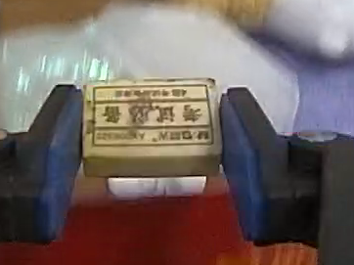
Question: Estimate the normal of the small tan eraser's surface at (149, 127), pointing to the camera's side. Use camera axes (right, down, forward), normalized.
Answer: (0.03, -0.50, -0.87)

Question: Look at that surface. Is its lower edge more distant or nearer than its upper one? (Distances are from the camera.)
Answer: nearer

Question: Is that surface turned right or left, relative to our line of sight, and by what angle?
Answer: 0°

